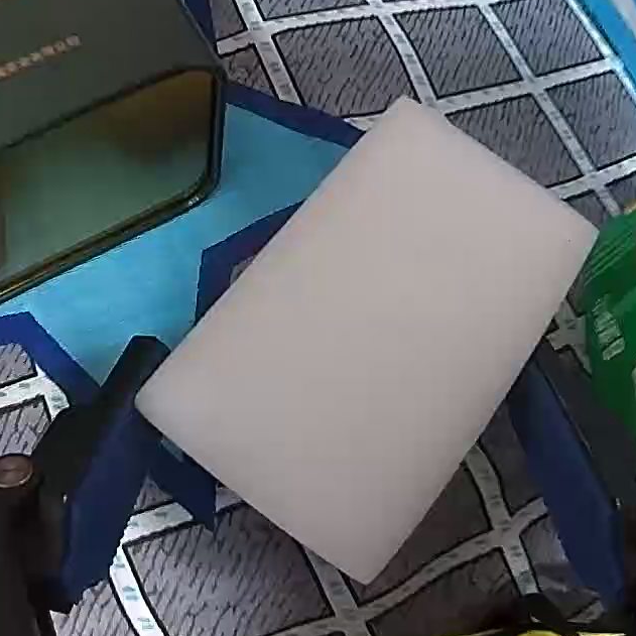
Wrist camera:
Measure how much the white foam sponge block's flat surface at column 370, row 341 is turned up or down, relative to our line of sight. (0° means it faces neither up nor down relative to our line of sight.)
up by 12°

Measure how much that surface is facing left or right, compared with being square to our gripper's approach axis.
right by 6°

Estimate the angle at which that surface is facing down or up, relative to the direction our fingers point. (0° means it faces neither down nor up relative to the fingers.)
up by 41°

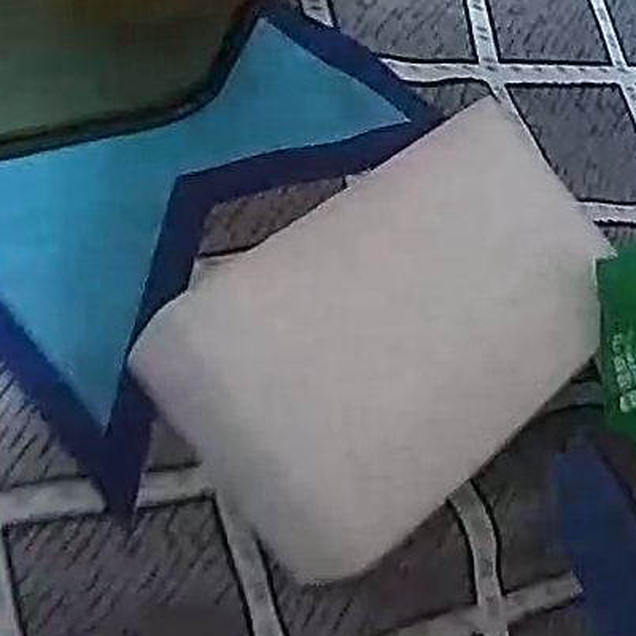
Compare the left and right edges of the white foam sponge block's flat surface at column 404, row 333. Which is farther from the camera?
the right edge

